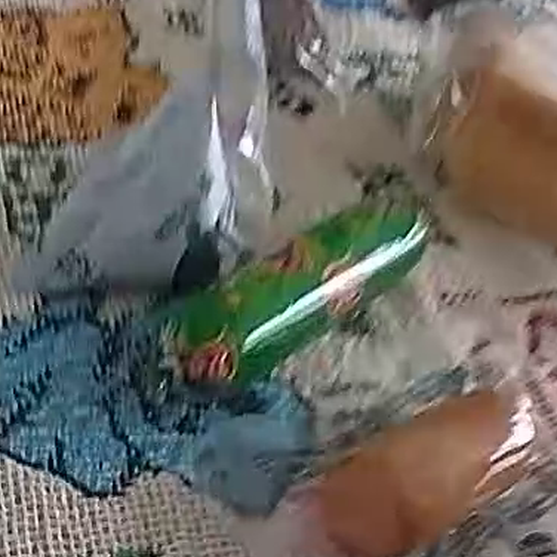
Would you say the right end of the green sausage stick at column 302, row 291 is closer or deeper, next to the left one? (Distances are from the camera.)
deeper
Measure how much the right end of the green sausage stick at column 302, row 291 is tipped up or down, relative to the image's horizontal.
32 deg up
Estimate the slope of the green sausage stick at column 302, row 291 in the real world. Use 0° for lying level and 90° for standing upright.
7 deg
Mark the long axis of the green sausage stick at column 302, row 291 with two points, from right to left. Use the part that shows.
column 426, row 213 and column 178, row 370
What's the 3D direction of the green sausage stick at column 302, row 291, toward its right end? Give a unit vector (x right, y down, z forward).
(0.68, -0.42, 0.60)
